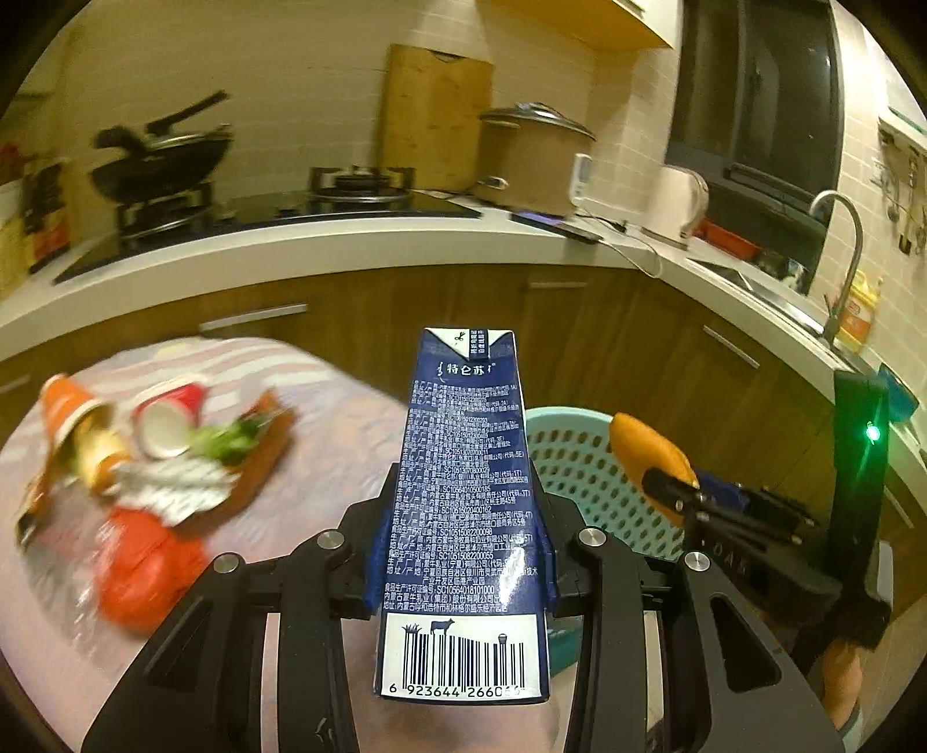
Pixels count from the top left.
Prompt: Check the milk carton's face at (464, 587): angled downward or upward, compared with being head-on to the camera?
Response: up

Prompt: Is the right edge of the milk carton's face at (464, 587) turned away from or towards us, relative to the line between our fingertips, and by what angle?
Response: 1 degree towards

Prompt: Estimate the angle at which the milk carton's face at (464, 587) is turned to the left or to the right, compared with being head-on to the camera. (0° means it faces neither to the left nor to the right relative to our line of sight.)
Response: 0 degrees

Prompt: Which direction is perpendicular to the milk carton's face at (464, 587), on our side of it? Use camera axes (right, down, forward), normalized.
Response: x=0.00, y=-0.79, z=-0.61

